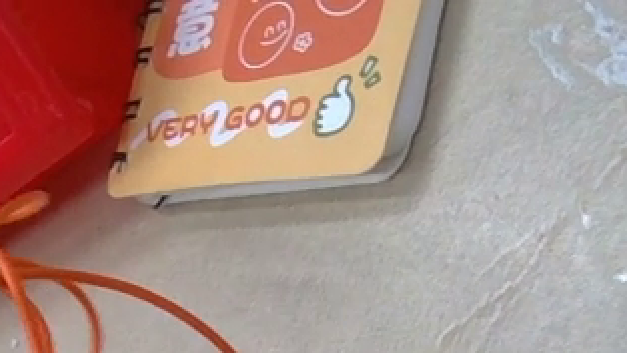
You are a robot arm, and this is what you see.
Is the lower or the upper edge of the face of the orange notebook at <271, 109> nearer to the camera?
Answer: The lower edge
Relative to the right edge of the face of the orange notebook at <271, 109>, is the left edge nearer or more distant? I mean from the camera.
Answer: More distant
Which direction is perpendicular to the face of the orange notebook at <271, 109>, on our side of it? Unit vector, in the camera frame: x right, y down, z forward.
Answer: [-0.58, -0.42, -0.70]
